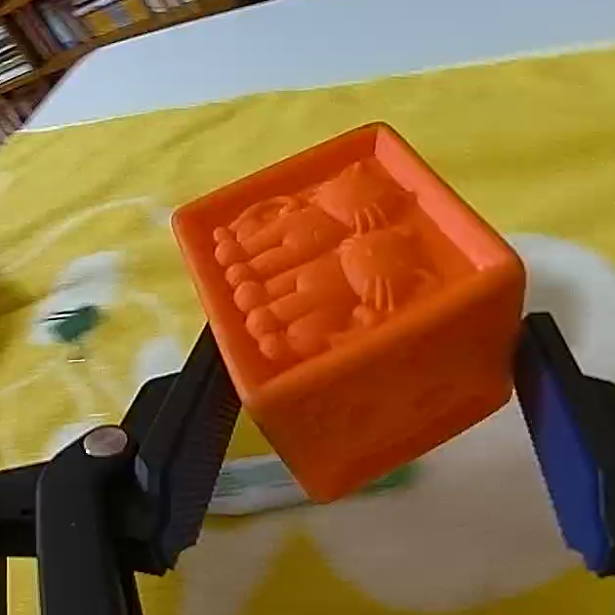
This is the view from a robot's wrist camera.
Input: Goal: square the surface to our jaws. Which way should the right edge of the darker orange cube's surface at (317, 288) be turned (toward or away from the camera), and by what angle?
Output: turn it 8° away from the camera
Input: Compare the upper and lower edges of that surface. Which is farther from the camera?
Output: upper
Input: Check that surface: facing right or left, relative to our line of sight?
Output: left
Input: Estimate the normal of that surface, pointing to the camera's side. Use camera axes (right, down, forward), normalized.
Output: [-0.22, -0.59, -0.78]
